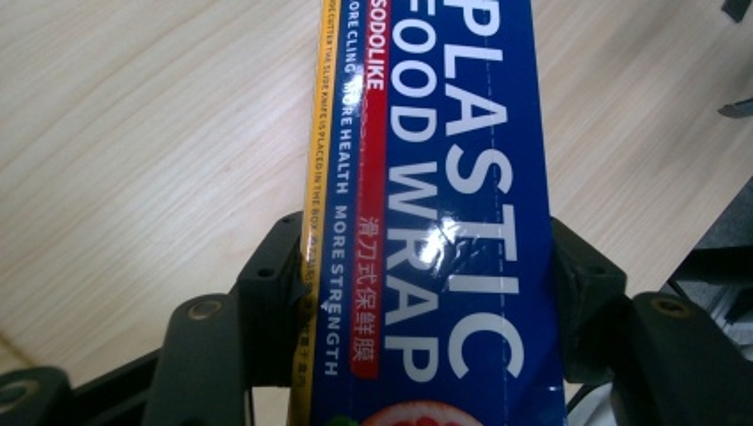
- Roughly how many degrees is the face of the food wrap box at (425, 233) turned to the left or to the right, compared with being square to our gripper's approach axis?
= 3° to the right
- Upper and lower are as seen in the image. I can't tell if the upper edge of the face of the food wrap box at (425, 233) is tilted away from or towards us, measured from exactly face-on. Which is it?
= away from us
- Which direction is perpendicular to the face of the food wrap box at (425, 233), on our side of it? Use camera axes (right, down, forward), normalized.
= x=0.05, y=-0.29, z=-0.96
